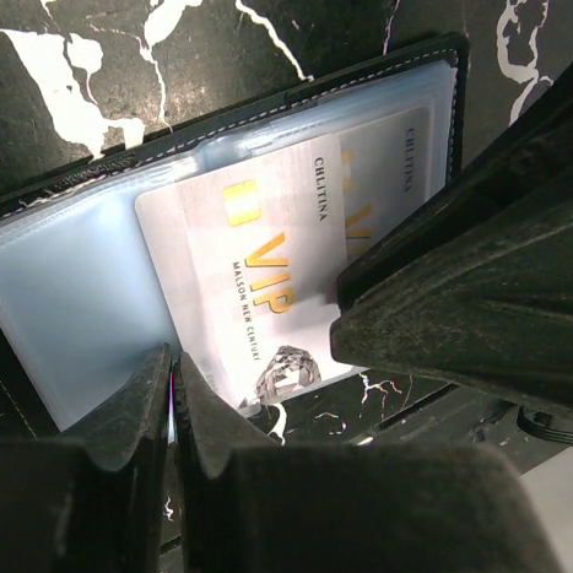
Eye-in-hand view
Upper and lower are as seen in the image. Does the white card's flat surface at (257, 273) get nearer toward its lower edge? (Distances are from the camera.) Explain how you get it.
Normal (right, down, forward): x=0.43, y=0.47, z=-0.77
Result: nope
